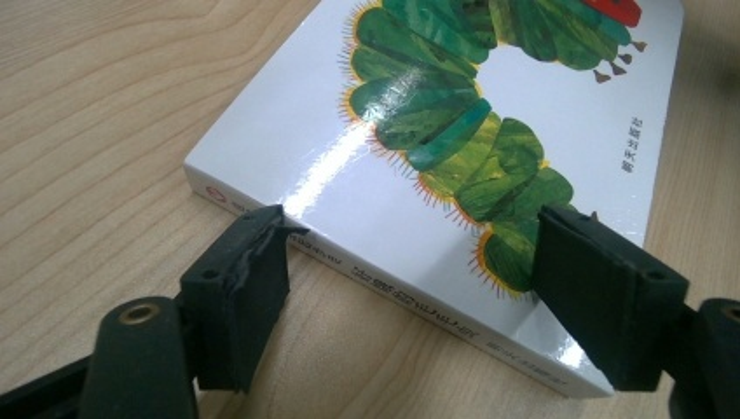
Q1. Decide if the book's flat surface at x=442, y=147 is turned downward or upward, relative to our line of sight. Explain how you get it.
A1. Normal (right, down, forward): x=0.20, y=-0.40, z=-0.89
Result: up

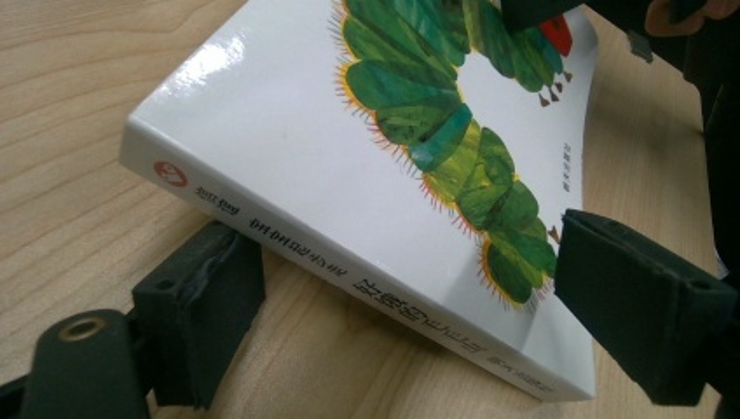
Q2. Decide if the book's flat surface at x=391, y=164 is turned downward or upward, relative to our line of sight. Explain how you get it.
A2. Normal (right, down, forward): x=0.49, y=-0.33, z=-0.81
Result: up

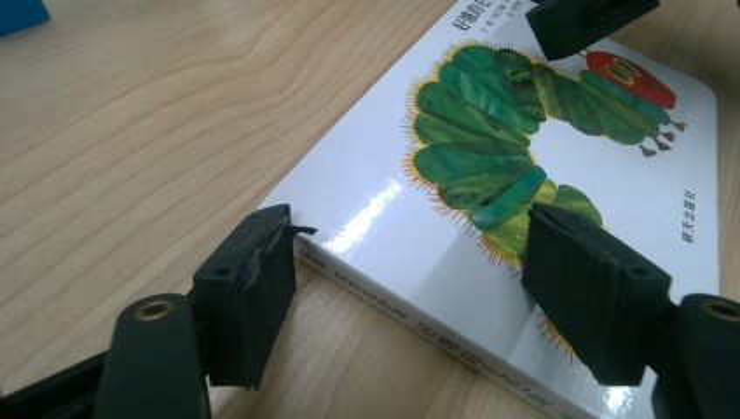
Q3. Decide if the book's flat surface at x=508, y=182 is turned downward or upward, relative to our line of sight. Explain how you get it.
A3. Normal (right, down, forward): x=0.16, y=-0.51, z=-0.84
Result: up

